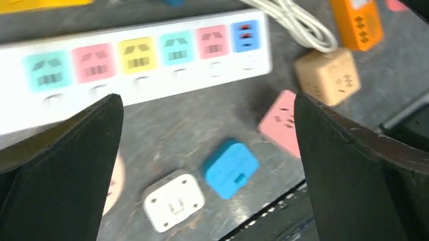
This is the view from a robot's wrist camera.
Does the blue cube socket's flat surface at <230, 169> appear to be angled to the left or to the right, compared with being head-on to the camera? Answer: To the right
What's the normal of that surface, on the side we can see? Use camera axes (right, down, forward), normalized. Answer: x=0.40, y=0.27, z=-0.88
